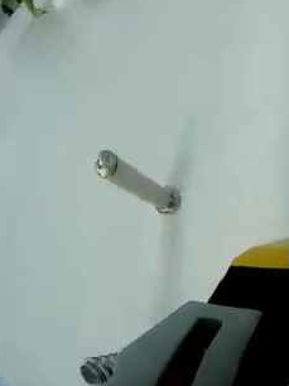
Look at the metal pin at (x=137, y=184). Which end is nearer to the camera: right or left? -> The left end.
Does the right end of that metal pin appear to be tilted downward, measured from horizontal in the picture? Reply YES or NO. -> YES
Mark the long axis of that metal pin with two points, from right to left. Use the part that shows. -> (x=179, y=208) and (x=97, y=157)
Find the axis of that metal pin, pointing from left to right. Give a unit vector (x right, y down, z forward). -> x=0.52, y=0.26, z=0.81
